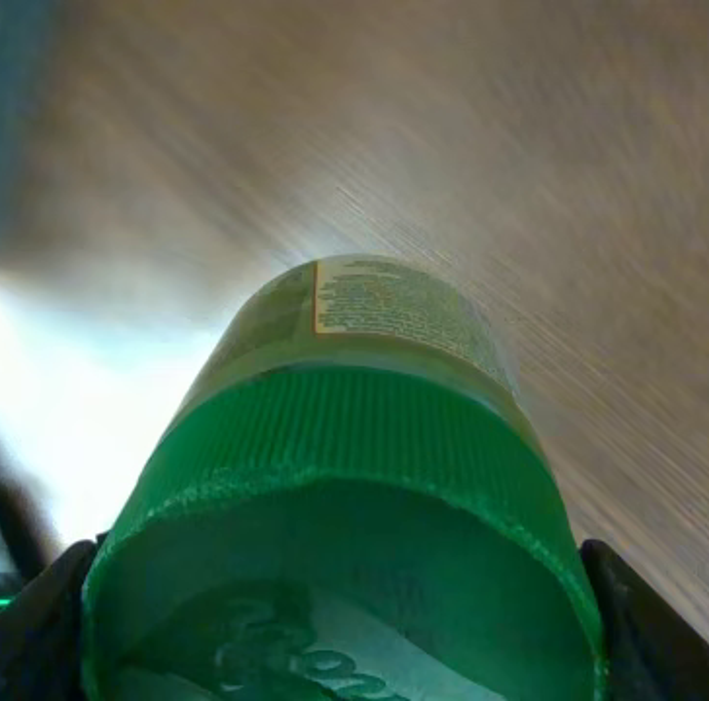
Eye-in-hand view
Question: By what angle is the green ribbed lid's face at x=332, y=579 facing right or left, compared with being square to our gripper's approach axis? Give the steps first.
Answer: Normal (right, down, forward): [0.01, 0.36, -0.93]
Fingers: [-0.03, -0.42, 0.91]
Result: 1 degree left

